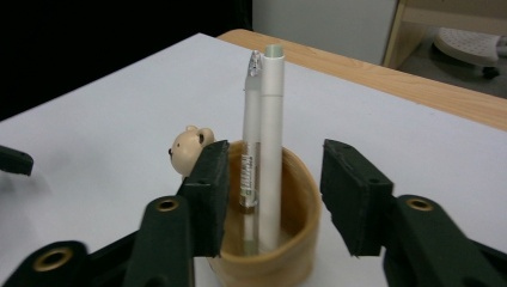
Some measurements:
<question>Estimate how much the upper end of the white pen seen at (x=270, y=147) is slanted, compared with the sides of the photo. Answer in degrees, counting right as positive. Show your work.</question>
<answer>Ends: upper (x=272, y=44); lower (x=268, y=252)
Result: 1</answer>
